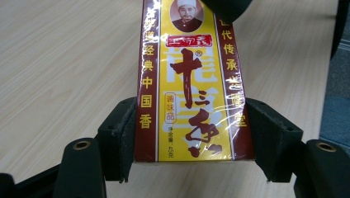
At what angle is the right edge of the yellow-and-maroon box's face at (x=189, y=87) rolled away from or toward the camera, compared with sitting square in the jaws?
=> away from the camera by 1°
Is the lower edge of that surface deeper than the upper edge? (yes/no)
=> no
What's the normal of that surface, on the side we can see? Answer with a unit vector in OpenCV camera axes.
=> [0.02, -0.33, -0.94]
